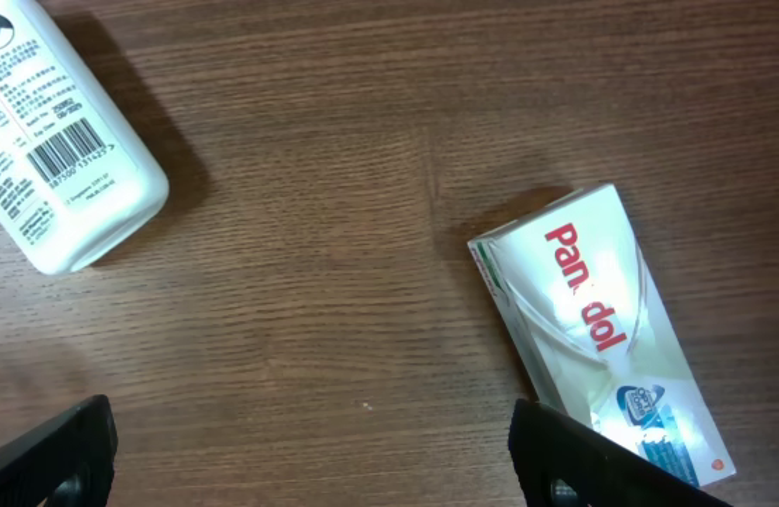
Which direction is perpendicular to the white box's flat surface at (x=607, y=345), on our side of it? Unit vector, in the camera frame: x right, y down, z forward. x=0.12, y=0.06, z=-0.99
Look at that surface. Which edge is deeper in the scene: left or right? The right edge
